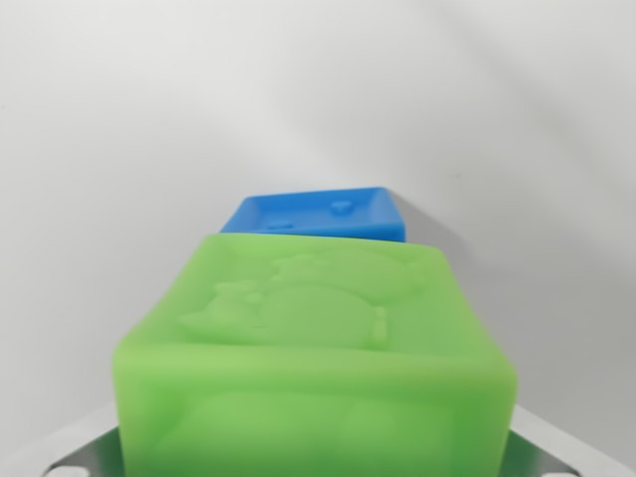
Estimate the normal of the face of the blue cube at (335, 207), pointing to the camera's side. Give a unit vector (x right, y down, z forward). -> x=-0.10, y=-0.94, z=-0.32
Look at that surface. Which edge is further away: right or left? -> Left
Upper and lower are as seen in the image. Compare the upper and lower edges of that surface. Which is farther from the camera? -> Upper
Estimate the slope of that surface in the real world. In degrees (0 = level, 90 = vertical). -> 87°
